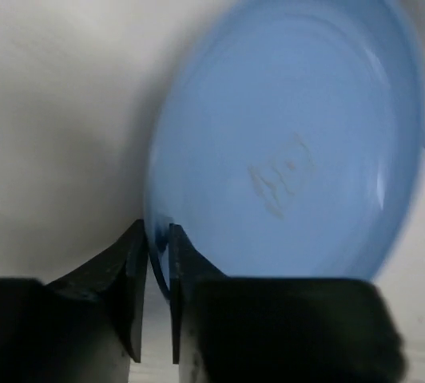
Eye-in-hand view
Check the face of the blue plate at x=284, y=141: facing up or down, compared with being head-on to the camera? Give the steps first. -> Normal (right, down, forward): x=0.54, y=0.22, z=-0.81
Result: Down.
